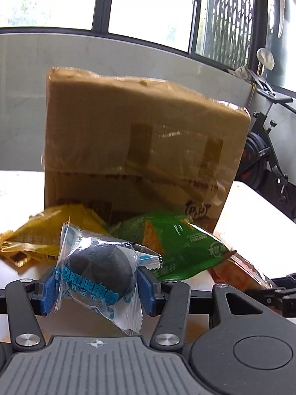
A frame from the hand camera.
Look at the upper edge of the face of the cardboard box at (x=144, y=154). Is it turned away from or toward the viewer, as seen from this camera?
Toward
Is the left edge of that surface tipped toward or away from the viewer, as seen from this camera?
Toward
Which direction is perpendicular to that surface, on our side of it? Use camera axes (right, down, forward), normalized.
(0.23, 0.48, -0.84)
